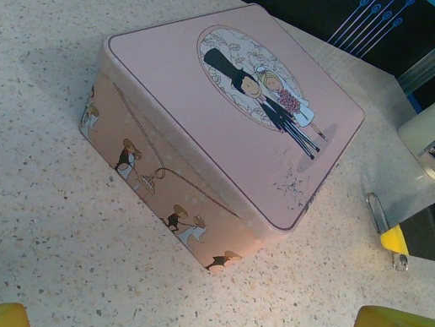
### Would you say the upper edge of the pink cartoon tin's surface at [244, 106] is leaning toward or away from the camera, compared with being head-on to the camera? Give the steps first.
Normal (right, down, forward): (0.53, -0.54, -0.65)
Result: away

